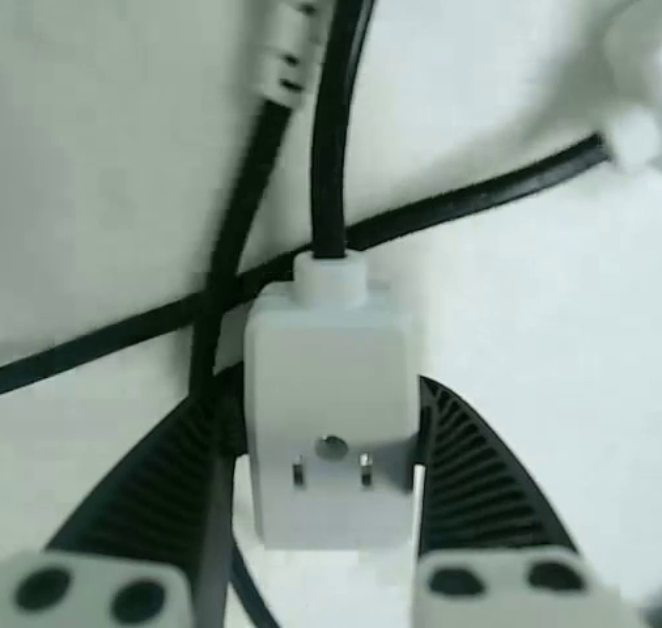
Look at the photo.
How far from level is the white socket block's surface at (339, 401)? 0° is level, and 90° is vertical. 7°
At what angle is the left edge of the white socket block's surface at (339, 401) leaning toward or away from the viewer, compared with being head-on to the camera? 1° away
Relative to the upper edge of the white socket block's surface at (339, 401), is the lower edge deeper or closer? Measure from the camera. deeper
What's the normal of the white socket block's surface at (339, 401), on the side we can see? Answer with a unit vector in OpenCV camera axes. [-0.02, 0.40, -0.92]
